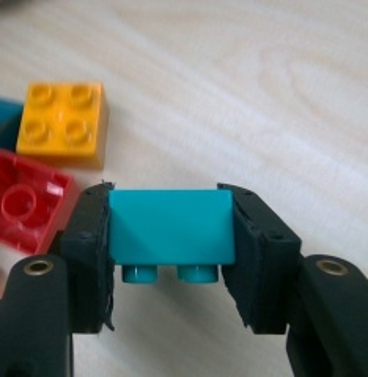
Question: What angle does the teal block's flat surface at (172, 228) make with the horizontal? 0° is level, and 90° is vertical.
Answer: 7°

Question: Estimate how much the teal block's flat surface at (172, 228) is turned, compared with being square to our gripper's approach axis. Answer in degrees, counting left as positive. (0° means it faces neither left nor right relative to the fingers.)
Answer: 2

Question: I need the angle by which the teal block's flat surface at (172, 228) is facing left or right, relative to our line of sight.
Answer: Right by 5°

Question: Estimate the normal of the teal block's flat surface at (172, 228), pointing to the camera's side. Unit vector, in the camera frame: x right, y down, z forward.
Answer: [0.12, -0.21, -0.97]

